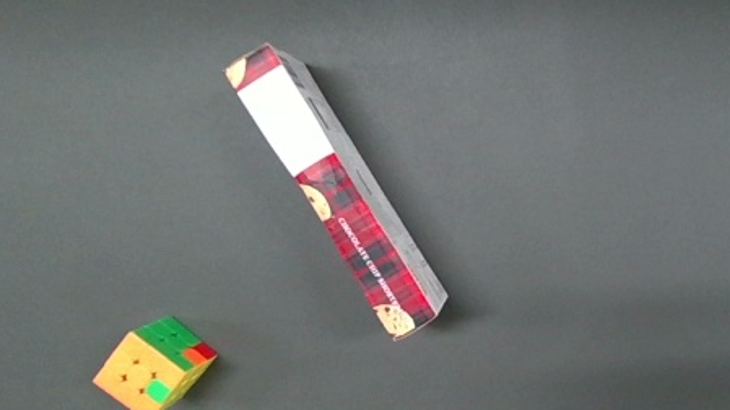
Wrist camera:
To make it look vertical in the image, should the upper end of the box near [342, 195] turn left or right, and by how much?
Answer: Turn it right by 31°
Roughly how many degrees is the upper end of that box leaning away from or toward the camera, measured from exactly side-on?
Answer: Away by 7°
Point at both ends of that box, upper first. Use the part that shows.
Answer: [256, 49] and [420, 327]
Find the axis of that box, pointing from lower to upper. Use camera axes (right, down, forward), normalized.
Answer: [-0.49, -0.87, 0.09]
